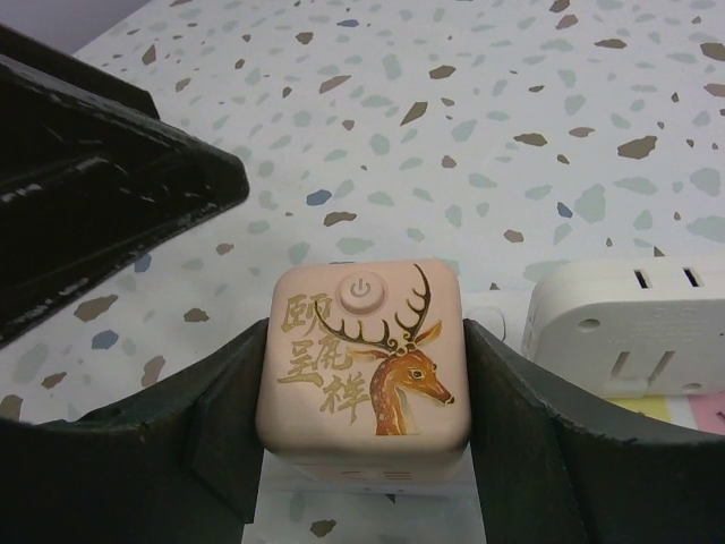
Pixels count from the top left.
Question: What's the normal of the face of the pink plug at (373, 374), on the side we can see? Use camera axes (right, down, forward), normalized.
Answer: (-0.08, -0.49, -0.87)

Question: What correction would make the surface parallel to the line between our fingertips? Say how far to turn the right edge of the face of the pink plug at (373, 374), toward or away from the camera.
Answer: turn it 4 deg away from the camera

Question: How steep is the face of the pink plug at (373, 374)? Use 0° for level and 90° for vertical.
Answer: 6 deg

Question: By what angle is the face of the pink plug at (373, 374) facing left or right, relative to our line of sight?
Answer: 4 deg left

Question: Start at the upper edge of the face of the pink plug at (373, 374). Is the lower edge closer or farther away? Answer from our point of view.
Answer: closer

